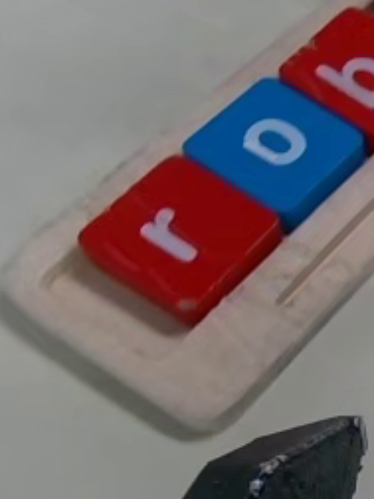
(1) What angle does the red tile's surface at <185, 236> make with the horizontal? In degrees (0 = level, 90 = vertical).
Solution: 2 deg
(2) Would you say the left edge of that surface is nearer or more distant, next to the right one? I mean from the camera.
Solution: more distant
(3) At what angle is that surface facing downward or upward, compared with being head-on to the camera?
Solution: 33 deg upward
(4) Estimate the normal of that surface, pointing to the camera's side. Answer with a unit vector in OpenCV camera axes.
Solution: x=-0.17, y=-0.53, z=-0.83
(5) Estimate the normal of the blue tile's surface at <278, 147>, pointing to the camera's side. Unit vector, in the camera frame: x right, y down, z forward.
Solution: x=-0.15, y=-0.55, z=-0.82
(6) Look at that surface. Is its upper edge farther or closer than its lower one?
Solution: farther
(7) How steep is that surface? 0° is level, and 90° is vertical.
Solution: 2 deg
